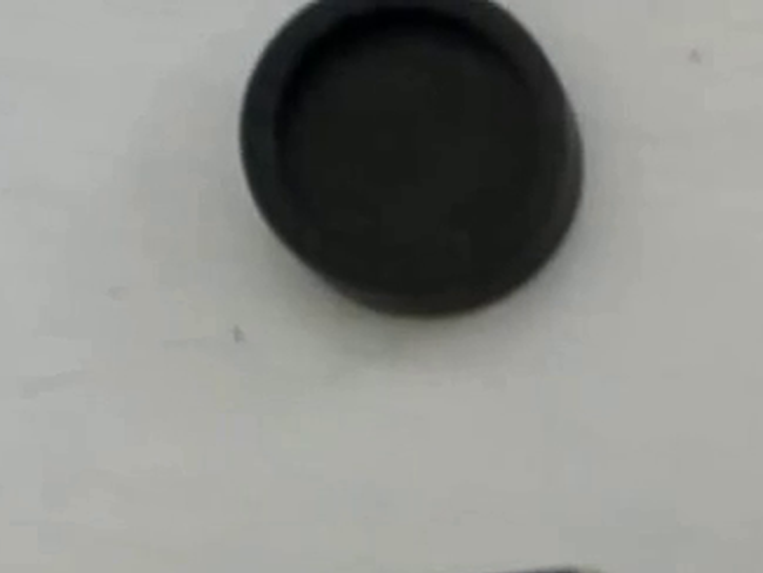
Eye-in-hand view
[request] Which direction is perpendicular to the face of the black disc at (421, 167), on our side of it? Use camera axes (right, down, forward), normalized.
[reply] (-0.25, -0.36, -0.90)
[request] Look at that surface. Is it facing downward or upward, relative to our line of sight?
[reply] Upward
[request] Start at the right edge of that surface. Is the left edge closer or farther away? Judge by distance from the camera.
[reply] Farther away
